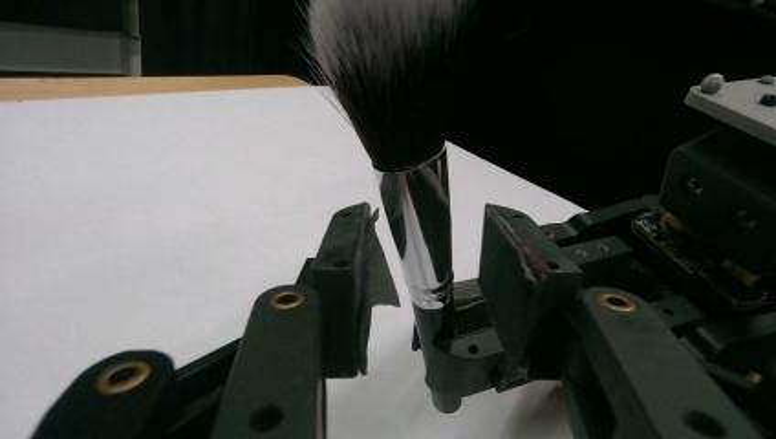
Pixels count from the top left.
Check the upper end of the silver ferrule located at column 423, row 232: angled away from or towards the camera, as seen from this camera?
towards the camera
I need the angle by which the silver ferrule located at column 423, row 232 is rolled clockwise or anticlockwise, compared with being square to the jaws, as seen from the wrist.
10° anticlockwise
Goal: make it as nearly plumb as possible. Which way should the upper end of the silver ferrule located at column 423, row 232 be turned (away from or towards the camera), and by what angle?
turn it 17° away from the camera
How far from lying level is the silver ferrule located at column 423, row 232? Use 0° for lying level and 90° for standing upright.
63°
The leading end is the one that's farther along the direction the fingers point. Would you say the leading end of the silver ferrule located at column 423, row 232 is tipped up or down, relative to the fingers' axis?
down
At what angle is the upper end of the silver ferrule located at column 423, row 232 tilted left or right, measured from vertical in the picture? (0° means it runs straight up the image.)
8° left
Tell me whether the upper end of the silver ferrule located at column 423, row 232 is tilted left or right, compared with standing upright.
left
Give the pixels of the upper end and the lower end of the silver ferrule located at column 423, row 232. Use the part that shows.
column 412, row 157 and column 433, row 308
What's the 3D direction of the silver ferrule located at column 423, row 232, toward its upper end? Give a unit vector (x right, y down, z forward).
x=-0.16, y=-0.76, z=-0.63
